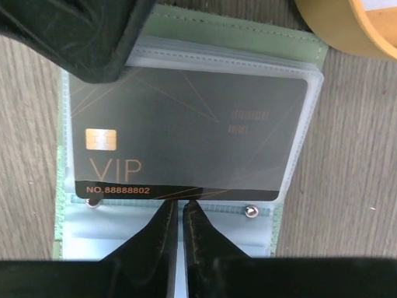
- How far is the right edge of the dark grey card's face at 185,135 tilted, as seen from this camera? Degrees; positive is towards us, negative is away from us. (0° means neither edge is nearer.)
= -8
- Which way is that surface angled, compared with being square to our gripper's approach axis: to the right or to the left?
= to the right
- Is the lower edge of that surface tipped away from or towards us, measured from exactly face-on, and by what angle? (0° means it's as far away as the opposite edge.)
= away from us by 22 deg
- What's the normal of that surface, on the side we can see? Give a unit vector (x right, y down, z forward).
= [0.17, 0.40, -0.90]
